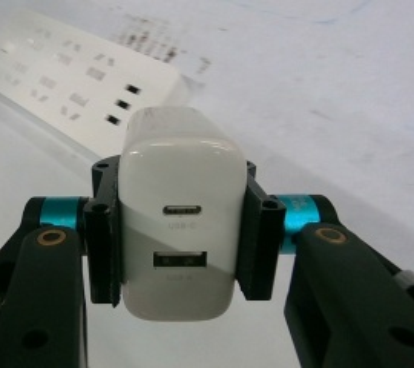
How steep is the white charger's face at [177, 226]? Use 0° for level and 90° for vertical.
40 degrees
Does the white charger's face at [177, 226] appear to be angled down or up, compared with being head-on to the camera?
down
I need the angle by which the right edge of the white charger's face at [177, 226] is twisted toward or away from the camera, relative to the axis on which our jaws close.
0 degrees
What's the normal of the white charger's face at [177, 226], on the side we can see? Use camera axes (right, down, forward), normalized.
(0.19, 0.28, -0.94)
